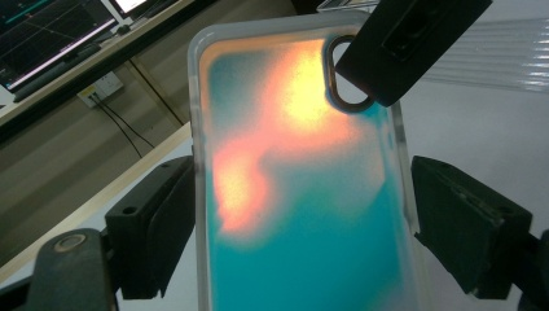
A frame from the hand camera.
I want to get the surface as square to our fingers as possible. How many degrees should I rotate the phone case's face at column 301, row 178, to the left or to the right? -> Turn it right by 1°.
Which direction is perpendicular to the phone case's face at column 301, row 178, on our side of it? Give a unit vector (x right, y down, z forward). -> x=-0.02, y=-0.18, z=-0.98
